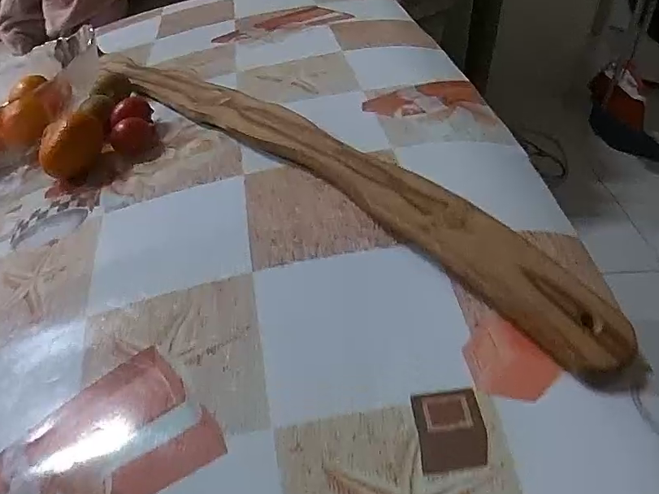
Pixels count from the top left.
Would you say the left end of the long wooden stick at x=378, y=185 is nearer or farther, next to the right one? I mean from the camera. Farther
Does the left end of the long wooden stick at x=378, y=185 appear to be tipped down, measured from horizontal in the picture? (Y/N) N
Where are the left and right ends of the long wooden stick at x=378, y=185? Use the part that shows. x=100, y=65 and x=626, y=367
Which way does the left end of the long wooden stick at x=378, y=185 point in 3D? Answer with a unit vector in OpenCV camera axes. x=-0.66, y=-0.49, z=0.57
